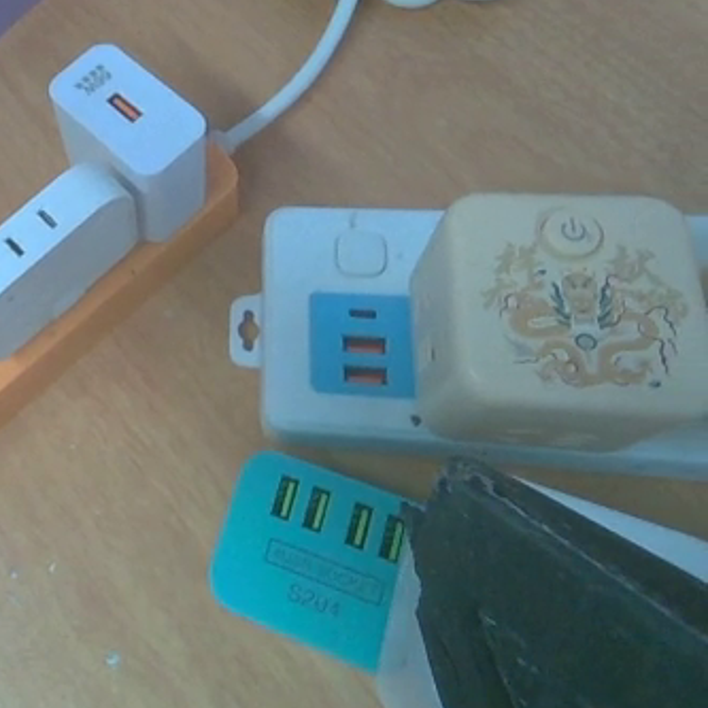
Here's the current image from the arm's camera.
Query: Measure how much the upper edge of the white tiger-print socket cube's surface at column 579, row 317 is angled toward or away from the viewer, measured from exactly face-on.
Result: away by 19°
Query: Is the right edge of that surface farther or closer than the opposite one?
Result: farther
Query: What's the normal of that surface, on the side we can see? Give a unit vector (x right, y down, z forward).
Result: x=0.12, y=-0.26, z=-0.96
